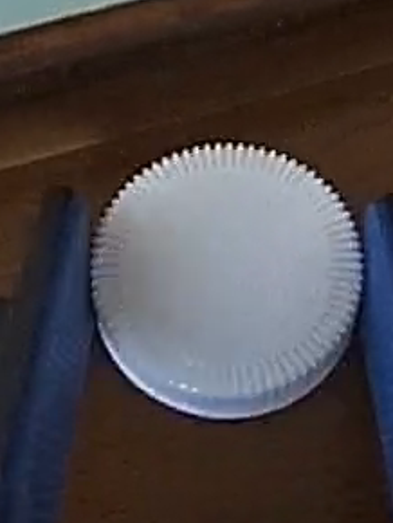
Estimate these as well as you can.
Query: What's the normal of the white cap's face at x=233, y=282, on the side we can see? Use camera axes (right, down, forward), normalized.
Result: x=-0.05, y=-0.25, z=-0.97
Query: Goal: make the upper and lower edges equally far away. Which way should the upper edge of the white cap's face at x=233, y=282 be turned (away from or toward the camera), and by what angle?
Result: Turn it 13° toward the camera
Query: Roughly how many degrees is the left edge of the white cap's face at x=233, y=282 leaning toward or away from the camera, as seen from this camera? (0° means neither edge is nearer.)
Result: 1° away
